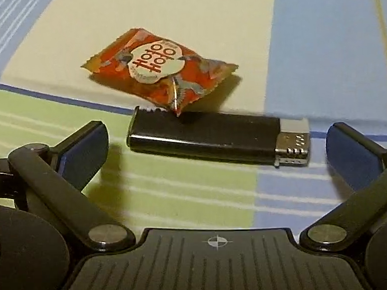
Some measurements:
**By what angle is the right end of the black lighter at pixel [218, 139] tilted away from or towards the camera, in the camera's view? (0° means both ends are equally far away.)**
1 deg towards the camera.

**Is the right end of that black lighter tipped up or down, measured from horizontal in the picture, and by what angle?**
4 deg down.

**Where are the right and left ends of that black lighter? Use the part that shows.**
[310, 144] and [127, 130]

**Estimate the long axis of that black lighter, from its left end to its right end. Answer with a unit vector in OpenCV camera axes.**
x=0.99, y=0.09, z=-0.08

